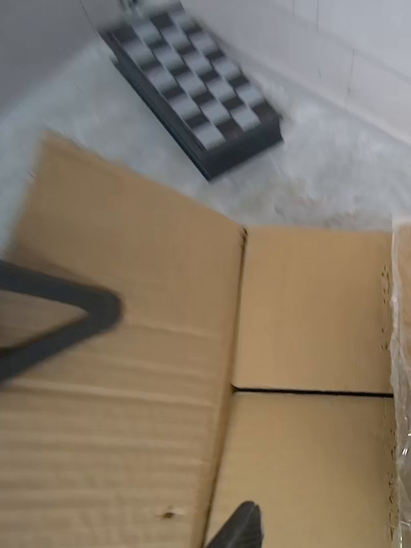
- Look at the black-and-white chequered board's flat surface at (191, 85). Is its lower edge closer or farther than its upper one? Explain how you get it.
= Normal (right, down, forward): [-0.22, -0.46, -0.86]
Result: closer
